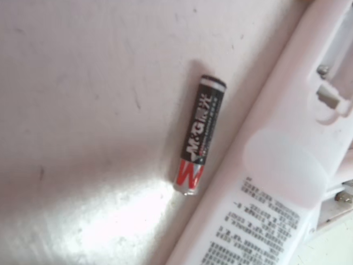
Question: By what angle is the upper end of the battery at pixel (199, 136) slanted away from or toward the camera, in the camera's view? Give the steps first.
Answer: Ends: upper (215, 77); lower (183, 193)
Axis, lower to upper (right, down, forward): [0.28, -0.95, -0.10]
Result: toward by 5°

